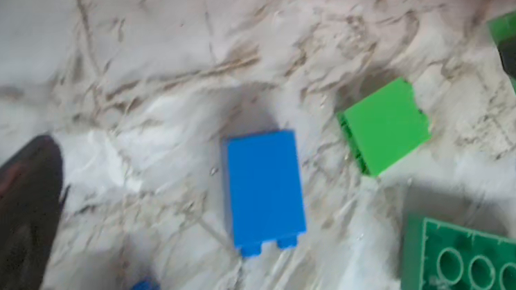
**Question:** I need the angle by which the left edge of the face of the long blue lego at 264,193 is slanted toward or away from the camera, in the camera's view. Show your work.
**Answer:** Normal (right, down, forward): [0.17, 0.03, -0.99]
Result: 10° toward.

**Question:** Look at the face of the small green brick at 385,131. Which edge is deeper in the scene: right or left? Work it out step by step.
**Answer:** Normal (right, down, forward): [0.15, 0.04, -0.99]
Result: Right.

